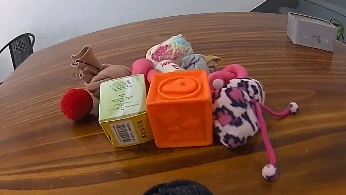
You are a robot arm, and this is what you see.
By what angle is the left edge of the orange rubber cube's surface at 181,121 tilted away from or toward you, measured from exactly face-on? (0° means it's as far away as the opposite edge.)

2 degrees away

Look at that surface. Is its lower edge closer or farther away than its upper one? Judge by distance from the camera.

Farther away

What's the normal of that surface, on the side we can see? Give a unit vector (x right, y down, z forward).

(-0.05, 0.52, -0.85)

